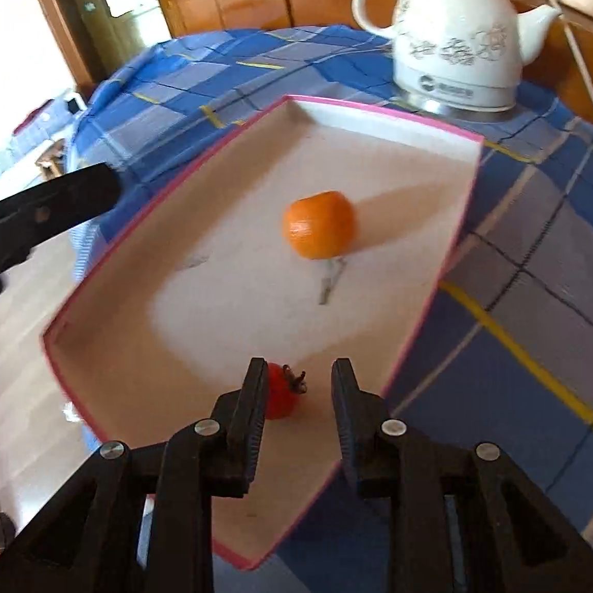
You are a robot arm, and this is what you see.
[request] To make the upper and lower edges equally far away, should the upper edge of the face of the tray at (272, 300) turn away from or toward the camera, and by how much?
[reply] Turn it 30° toward the camera.
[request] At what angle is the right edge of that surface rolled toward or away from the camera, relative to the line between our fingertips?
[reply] 8° toward the camera.
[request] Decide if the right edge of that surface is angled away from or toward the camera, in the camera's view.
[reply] Toward the camera.
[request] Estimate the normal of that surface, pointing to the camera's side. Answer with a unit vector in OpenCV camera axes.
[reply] (-0.15, -0.50, -0.85)
